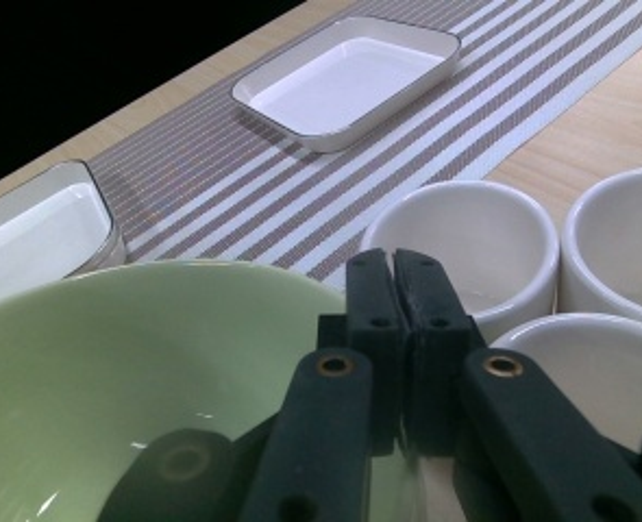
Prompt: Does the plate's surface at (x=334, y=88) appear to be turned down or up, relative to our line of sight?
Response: up

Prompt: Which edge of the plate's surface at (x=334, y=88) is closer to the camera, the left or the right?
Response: right

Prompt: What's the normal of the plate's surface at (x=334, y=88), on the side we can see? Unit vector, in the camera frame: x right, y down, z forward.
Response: x=-0.29, y=-0.65, z=-0.71

